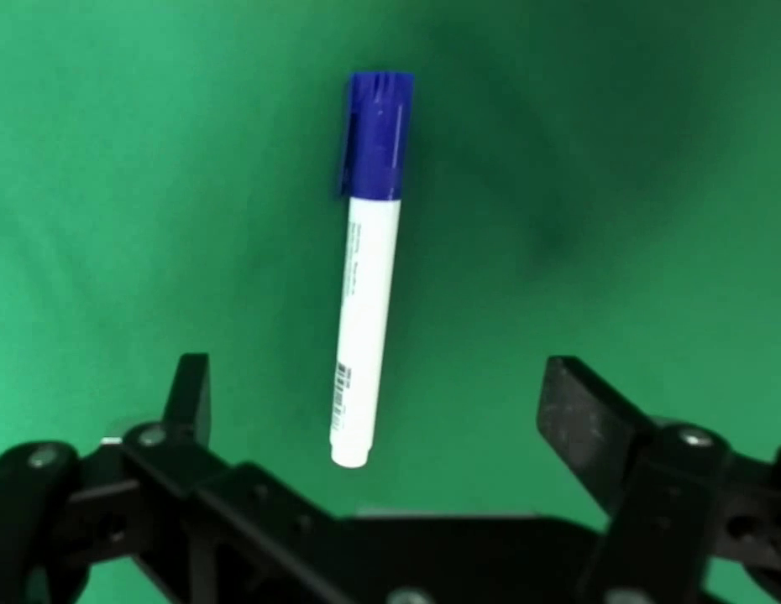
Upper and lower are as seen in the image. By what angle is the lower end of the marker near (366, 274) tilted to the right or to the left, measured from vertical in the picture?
left by 5 deg

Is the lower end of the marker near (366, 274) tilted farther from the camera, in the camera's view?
yes

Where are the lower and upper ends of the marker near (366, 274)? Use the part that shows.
(349, 467) and (384, 72)

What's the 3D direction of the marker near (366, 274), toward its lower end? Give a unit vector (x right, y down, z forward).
(-0.10, 0.95, 0.31)

